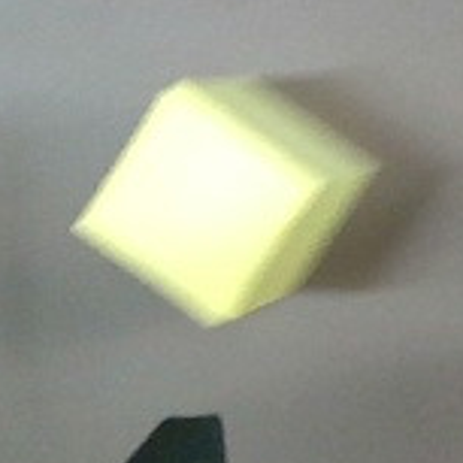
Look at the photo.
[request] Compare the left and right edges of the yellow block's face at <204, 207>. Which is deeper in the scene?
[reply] Left
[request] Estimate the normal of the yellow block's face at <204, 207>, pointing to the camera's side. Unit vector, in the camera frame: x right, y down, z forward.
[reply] (-0.36, 0.13, -0.92)
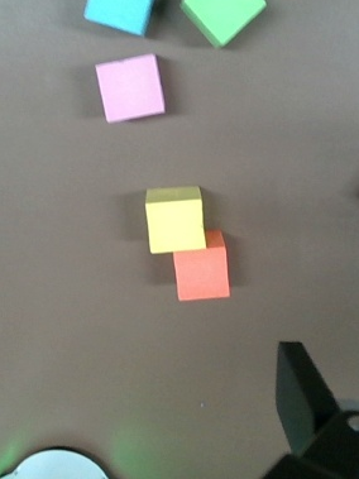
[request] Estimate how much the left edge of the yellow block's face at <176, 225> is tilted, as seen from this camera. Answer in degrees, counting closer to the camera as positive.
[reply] 2
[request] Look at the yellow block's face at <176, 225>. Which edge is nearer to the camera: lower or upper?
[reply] Upper
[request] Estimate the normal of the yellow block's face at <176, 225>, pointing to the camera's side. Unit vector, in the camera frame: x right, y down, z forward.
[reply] (0.03, 0.36, -0.93)
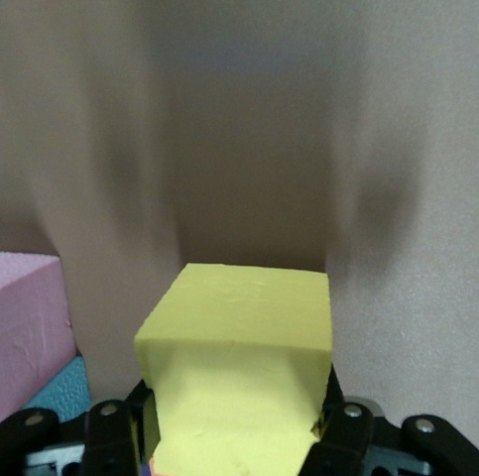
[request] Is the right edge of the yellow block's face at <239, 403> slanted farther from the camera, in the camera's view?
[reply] No
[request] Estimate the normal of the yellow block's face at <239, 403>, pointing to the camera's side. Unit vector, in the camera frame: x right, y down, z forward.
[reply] (-0.16, 0.32, -0.93)
